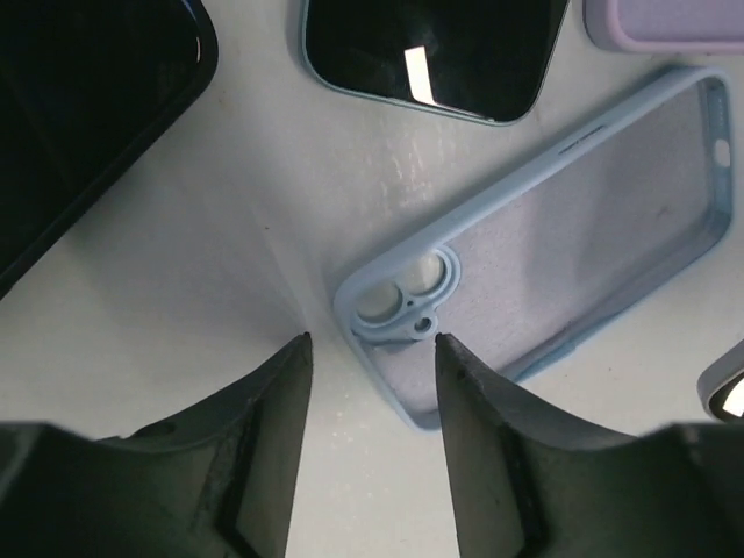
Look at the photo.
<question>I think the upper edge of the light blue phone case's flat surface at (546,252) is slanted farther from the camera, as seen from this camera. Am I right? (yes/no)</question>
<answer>No.</answer>
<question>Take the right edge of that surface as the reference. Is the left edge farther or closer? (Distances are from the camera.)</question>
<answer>Closer.</answer>
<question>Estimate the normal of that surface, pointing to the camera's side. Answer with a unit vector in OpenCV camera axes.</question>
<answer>[0.28, 0.41, -0.87]</answer>
